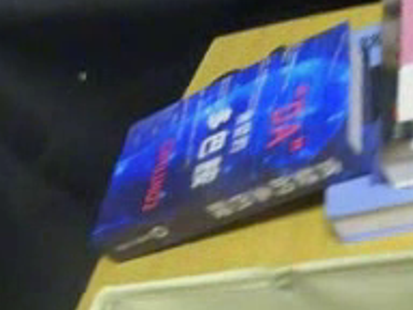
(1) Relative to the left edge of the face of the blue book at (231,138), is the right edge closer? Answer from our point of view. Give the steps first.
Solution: Normal (right, down, forward): [-0.64, -0.59, -0.49]
Result: Yes
